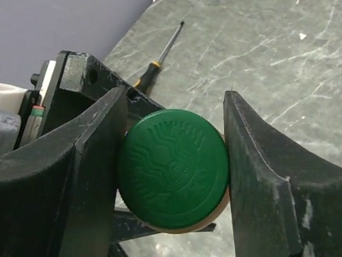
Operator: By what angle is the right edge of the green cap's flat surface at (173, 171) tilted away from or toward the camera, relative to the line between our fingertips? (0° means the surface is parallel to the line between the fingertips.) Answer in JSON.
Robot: {"direction": "toward", "degrees": 3}
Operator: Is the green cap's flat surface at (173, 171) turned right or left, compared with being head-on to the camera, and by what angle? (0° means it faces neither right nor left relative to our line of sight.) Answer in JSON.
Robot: {"direction": "left", "degrees": 6}
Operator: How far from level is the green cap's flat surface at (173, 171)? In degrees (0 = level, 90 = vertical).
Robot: 26 degrees
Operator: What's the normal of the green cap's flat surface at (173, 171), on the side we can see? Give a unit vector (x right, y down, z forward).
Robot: [-0.11, -0.05, -0.99]
